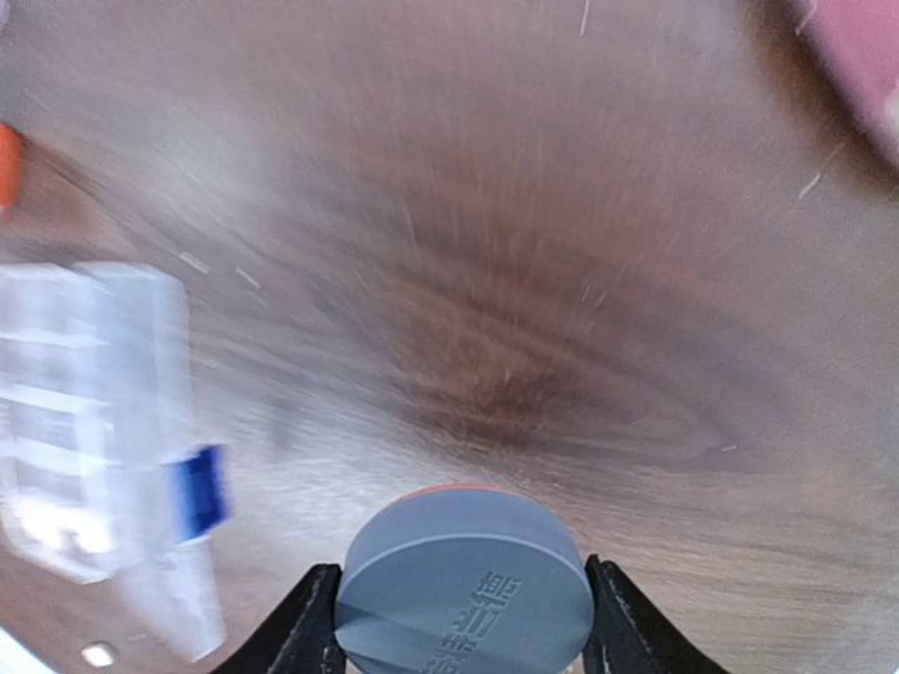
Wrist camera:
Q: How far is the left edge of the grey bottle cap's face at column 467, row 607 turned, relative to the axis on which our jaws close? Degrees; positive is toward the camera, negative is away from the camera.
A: 4
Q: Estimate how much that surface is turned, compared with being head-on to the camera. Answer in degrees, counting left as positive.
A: -5
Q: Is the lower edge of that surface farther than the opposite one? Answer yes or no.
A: Yes
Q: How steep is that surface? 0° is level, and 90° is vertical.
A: 5 degrees
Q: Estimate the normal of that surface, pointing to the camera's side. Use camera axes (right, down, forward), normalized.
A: x=0.04, y=0.15, z=-0.99
